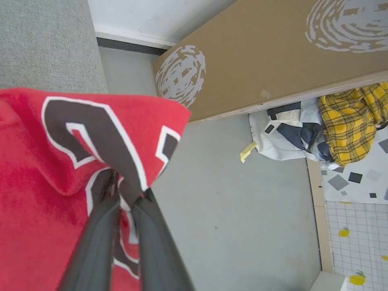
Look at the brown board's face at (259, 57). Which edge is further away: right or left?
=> The left edge.
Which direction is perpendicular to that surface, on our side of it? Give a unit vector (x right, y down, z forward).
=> (-0.60, 0.14, -0.79)
